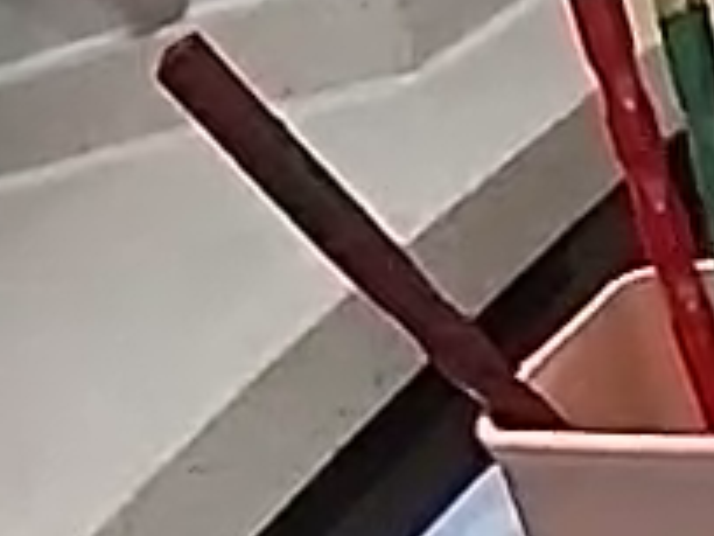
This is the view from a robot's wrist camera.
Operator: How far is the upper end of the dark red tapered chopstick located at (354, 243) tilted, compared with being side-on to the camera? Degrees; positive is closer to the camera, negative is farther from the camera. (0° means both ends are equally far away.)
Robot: 13
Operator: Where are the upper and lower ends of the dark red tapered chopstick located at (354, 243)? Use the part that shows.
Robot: (168, 45) and (546, 438)
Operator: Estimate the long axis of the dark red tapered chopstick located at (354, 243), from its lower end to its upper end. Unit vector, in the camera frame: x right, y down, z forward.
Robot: x=-0.70, y=-0.67, z=-0.24
